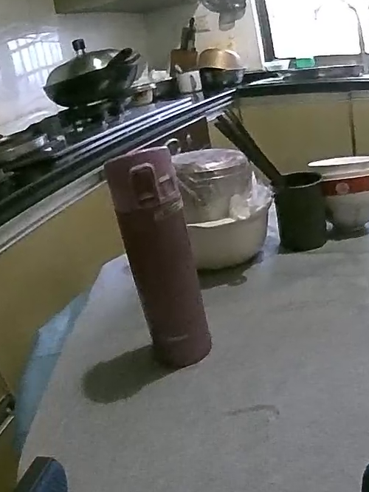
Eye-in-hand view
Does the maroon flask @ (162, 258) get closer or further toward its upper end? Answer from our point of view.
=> Closer.
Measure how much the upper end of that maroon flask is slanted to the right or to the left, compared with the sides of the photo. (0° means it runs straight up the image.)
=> 12 deg left.
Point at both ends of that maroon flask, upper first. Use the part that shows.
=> (140, 151) and (185, 365)
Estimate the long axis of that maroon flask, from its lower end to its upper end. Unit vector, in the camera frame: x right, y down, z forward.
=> (-0.17, -0.90, -0.40)
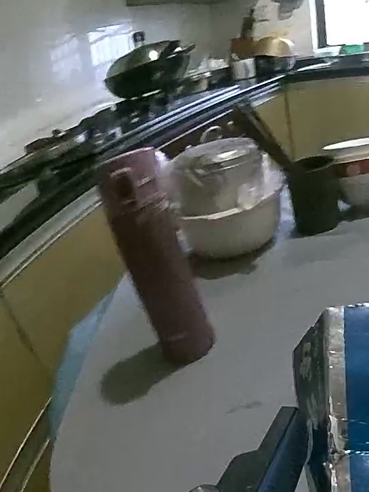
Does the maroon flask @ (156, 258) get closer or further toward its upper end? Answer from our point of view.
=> Closer.
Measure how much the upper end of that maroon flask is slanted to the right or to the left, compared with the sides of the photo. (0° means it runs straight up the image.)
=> 18 deg left.
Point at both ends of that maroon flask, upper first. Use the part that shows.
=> (127, 152) and (195, 361)
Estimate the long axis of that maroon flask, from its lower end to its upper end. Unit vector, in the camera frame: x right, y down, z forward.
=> (-0.28, -0.87, -0.40)
